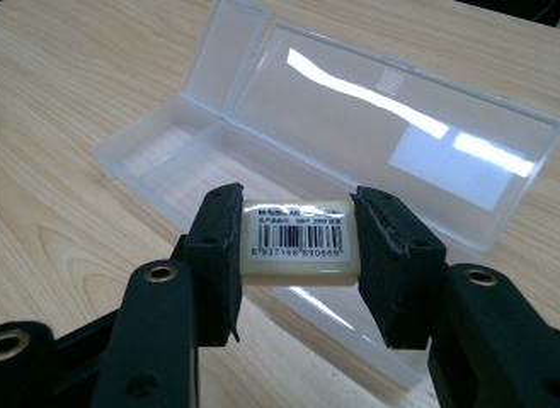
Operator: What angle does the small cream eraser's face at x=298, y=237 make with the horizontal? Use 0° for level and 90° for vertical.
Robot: 11°
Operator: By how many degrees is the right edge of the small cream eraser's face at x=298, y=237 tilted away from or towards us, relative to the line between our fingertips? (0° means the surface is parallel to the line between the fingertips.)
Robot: Away by 1°
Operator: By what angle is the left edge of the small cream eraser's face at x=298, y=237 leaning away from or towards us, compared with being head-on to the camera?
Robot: Towards by 6°
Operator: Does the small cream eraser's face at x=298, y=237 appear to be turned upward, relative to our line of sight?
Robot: Yes
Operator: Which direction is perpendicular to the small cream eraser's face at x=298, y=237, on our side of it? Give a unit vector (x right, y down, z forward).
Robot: x=0.05, y=-0.48, z=-0.88
